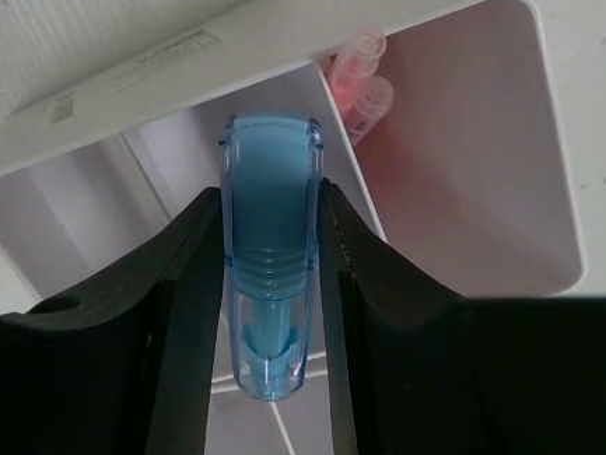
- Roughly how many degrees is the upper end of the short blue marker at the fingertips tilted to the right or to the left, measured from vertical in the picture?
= 1° left.
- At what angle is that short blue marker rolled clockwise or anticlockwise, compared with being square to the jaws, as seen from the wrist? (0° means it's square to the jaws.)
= 0°.
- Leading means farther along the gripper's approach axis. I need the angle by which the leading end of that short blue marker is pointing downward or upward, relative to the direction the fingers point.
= 54° up.
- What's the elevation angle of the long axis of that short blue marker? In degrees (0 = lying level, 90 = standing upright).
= 3°.
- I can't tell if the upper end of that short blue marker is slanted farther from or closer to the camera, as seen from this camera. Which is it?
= Closer.
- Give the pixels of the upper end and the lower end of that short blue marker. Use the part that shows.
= column 267, row 115 and column 274, row 401
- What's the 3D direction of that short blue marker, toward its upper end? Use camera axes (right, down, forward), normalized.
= (-0.01, -0.91, -0.41)
